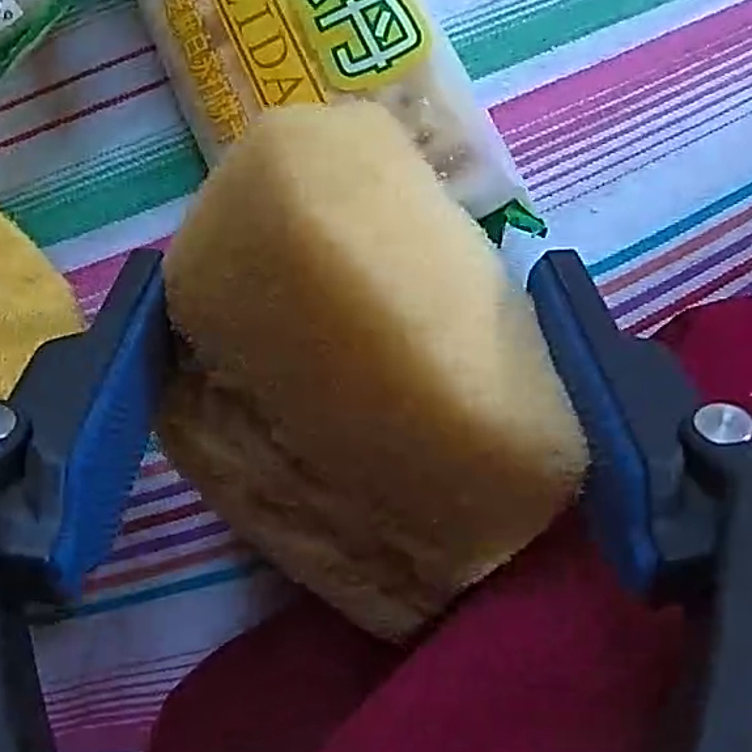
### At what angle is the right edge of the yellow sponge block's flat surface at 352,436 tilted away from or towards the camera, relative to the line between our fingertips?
24° towards.

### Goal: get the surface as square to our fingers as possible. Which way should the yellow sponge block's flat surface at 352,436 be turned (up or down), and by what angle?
Turn it 7° down.

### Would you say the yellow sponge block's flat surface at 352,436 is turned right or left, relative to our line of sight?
Left.

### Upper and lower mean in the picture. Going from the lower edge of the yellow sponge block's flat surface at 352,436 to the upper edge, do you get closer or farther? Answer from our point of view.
Closer.

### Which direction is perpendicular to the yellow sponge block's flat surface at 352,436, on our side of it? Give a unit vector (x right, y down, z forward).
(-0.38, 0.47, -0.79)

